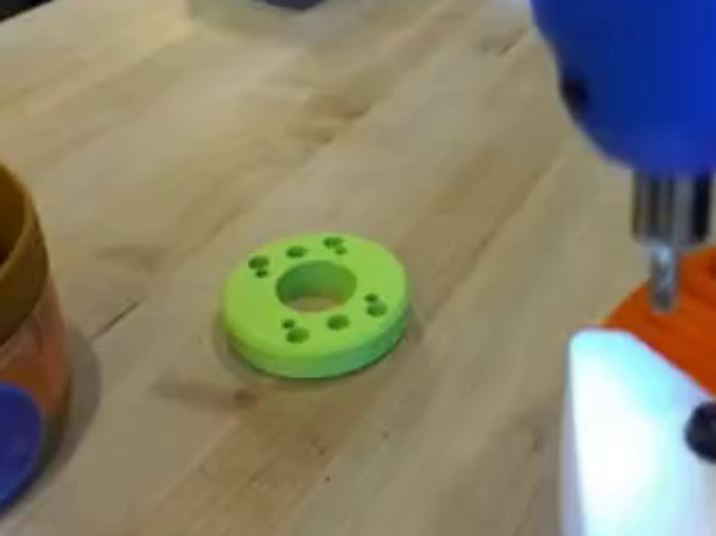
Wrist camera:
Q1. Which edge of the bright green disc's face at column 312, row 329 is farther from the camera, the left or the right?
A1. The left edge.

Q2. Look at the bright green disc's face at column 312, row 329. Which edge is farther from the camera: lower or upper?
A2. The upper edge.

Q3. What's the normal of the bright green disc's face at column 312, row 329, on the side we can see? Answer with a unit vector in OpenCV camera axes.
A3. [-0.07, -0.76, -0.65]

